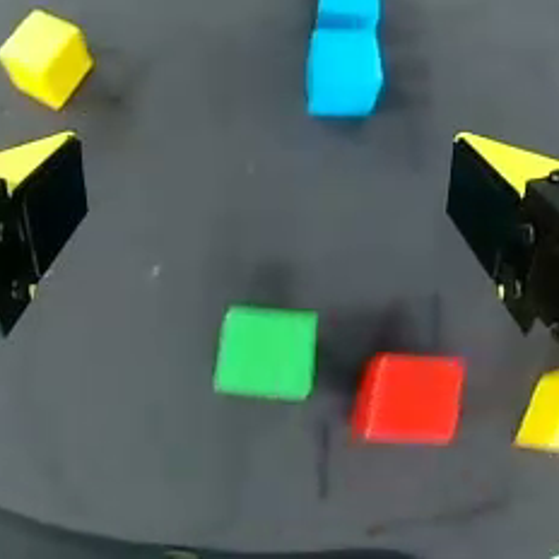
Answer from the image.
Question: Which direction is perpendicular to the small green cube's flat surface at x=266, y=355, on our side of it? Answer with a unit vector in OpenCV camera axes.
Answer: [0.04, -0.25, -0.97]

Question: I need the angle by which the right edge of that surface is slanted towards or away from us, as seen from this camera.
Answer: away by 1 degree

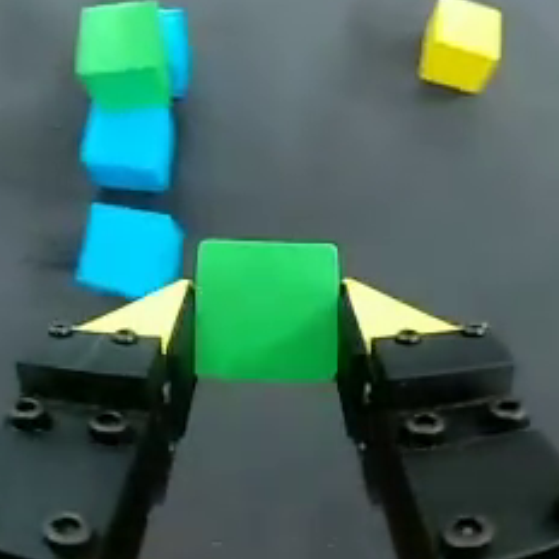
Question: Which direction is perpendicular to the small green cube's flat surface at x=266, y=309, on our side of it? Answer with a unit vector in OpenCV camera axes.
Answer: [0.00, -0.16, -0.99]

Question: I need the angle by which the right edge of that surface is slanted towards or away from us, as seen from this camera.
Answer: towards by 1 degree

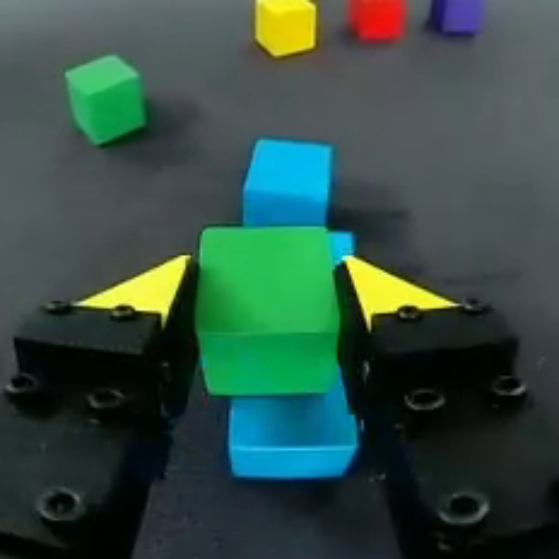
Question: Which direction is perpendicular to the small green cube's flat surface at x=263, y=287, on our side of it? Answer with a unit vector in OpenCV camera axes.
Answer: [0.01, -0.60, -0.80]

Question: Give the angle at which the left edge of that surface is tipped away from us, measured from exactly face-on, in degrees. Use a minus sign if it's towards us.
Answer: 1

